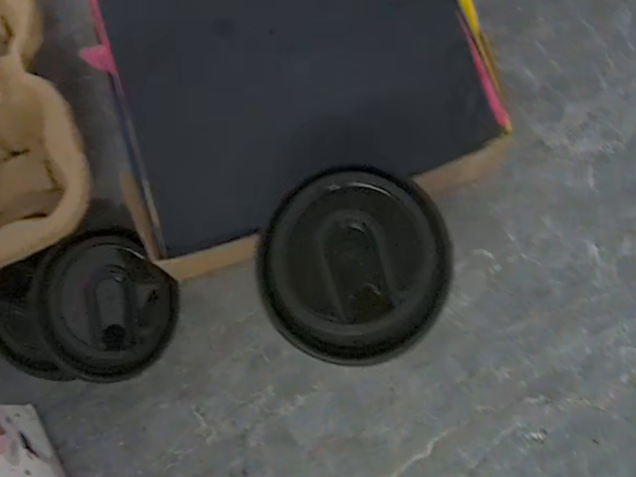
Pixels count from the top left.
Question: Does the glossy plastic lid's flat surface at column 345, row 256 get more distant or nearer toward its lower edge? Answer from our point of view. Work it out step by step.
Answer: Normal (right, down, forward): (-0.02, -0.26, -0.96)
Result: Nearer

